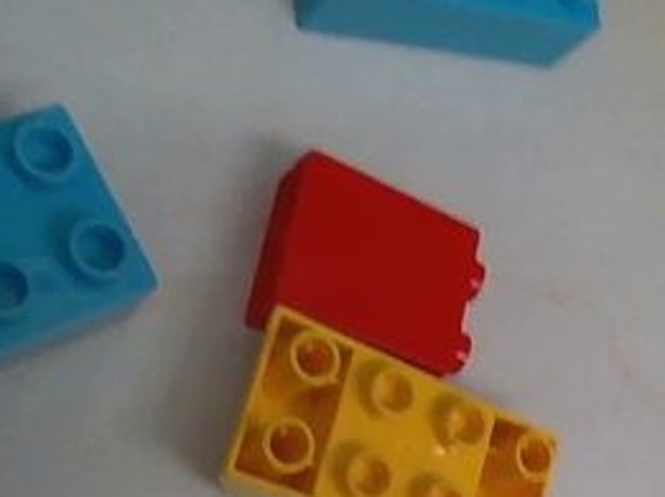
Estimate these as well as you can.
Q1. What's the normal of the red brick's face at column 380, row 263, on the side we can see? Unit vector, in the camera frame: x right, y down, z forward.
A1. [0.41, -0.31, -0.86]

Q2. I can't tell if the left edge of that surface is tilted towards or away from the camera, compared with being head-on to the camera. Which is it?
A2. Towards.

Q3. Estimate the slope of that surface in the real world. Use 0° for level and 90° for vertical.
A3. 1 deg.

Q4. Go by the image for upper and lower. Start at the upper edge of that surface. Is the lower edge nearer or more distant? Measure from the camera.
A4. Nearer.

